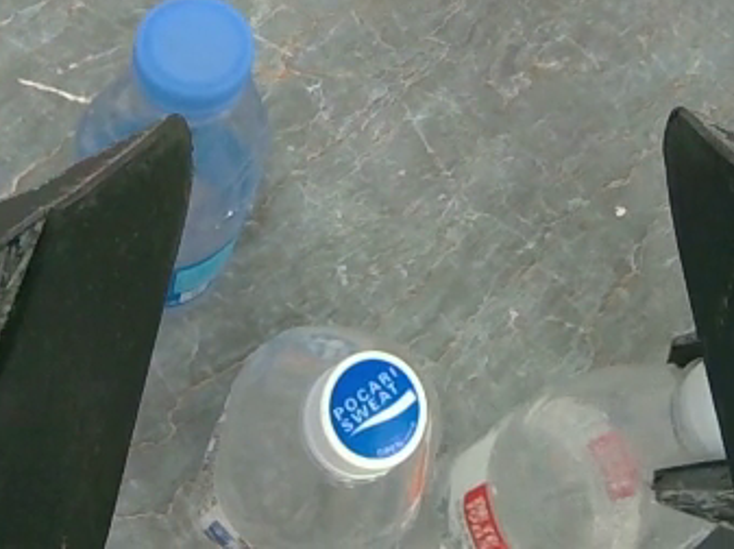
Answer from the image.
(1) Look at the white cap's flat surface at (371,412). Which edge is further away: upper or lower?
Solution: upper
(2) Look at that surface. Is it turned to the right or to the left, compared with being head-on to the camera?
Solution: right
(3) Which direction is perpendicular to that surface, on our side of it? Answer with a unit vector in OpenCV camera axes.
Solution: x=0.26, y=-0.28, z=-0.93
